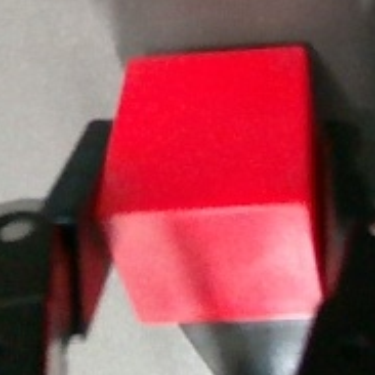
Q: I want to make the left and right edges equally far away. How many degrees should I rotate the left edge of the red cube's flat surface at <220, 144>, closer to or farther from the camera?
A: turn it closer to the camera by 9 degrees
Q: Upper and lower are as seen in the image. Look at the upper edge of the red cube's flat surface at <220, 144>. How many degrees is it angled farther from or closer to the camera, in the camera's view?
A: farther from the camera by 31 degrees
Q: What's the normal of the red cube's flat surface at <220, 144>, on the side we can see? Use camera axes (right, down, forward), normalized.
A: x=-0.17, y=-0.47, z=-0.87
